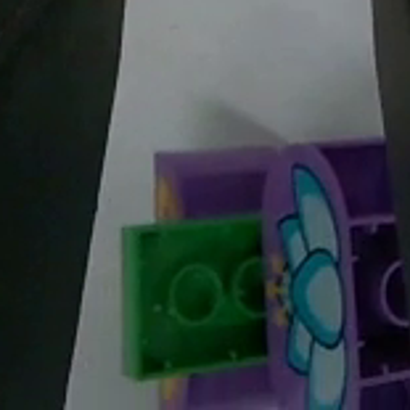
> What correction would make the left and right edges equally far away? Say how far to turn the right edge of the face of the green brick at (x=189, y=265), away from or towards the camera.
turn it 17° towards the camera
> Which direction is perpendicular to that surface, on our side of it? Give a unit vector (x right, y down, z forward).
(0.30, -0.12, -0.95)
